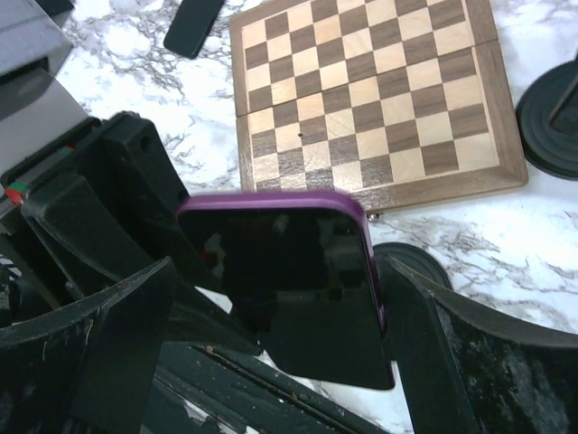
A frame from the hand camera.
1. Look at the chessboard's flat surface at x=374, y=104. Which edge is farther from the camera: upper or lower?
Upper
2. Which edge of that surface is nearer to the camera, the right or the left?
Right
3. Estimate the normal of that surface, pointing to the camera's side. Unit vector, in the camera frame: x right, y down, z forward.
x=-0.39, y=-0.13, z=-0.91
